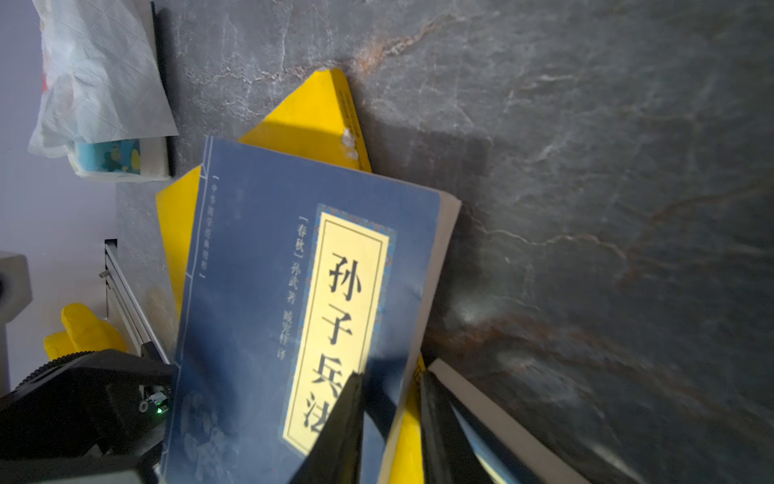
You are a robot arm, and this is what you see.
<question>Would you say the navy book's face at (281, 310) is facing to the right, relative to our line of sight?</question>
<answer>No.</answer>
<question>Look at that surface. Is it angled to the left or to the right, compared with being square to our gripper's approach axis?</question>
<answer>Left.</answer>
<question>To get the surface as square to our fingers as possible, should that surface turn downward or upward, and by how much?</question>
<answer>Turn it 25 deg down.</answer>
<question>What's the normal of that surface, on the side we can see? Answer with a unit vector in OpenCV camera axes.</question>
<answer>[-0.48, 0.05, -0.88]</answer>
